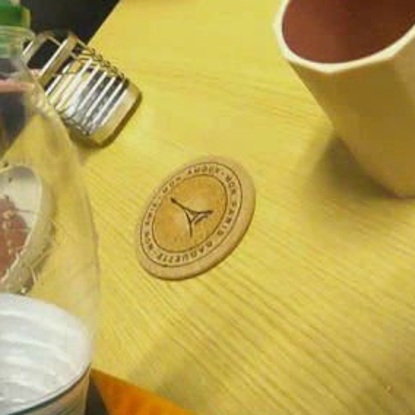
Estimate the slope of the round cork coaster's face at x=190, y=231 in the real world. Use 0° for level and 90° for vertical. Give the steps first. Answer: Normal (right, down, forward): x=-0.49, y=-0.49, z=-0.72
Up: x=-0.49, y=-0.48, z=-0.73
Result: 1°.
